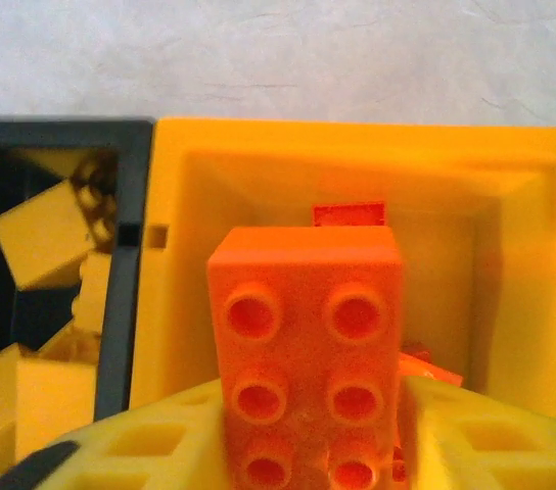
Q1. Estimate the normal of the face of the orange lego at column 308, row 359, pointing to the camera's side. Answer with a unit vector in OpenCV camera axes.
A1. x=-0.10, y=0.31, z=-0.95

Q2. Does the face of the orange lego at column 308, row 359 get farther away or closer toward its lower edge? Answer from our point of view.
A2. Farther away.

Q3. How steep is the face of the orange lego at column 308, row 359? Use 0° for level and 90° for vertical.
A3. 25°.

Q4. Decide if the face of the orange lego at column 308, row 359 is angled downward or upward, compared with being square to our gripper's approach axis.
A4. Upward.

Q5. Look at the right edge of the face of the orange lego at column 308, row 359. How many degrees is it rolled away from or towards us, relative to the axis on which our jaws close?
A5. 0°.

